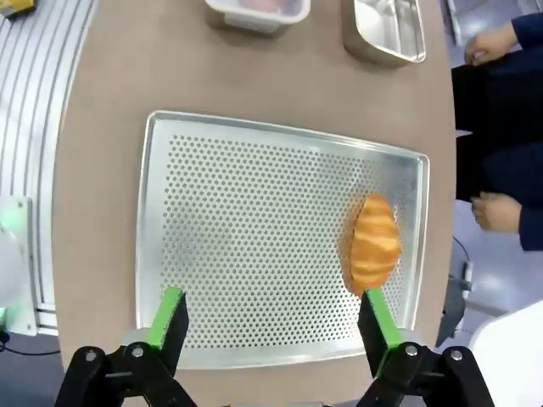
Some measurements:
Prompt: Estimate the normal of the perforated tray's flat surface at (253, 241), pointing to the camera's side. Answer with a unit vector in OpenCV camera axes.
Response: [0.28, 0.00, -0.96]

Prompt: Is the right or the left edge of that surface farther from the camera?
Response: the right edge

